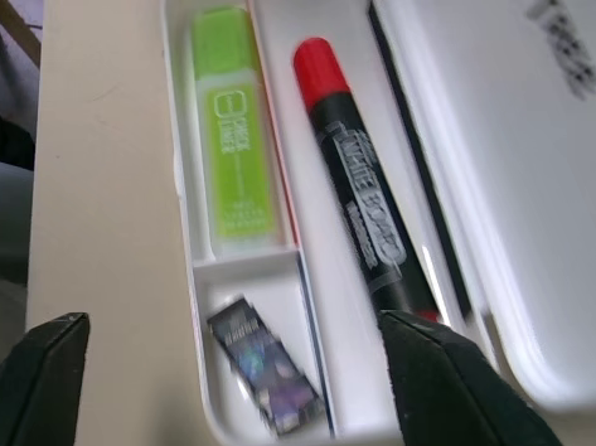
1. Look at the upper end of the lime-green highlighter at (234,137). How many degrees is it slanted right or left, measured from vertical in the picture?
left by 6°
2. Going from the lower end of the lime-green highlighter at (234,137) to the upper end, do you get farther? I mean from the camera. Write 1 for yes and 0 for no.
1
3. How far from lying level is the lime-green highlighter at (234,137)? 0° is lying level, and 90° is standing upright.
1°
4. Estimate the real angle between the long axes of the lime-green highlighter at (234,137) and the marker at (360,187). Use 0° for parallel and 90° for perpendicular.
7°
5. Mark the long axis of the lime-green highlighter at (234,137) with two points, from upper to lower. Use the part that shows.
(221,7) and (245,252)
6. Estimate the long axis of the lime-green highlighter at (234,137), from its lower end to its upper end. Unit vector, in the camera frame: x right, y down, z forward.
(-0.14, -0.87, 0.47)
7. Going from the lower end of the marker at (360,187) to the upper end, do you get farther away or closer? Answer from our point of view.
farther away
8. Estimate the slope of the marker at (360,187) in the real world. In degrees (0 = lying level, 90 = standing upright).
1°
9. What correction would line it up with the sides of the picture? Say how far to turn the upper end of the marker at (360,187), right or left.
turn it right by 20°
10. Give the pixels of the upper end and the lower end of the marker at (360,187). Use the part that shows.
(307,40) and (409,328)
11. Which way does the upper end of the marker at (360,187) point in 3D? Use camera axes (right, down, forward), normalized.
(-0.25, -0.84, 0.49)
